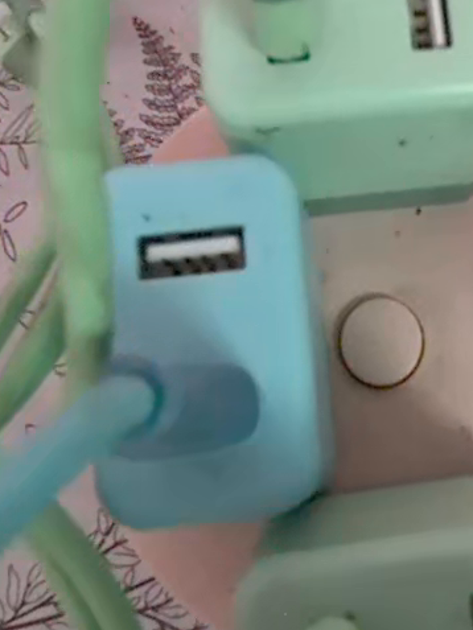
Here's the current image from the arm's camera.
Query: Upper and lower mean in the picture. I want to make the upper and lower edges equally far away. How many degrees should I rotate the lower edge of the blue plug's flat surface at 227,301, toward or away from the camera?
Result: Turn it away from the camera by 9°
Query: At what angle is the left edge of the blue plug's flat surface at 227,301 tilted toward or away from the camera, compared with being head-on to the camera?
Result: Away from the camera by 2°
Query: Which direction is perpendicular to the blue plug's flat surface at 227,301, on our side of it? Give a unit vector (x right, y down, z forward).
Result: x=-0.02, y=-0.14, z=-0.99
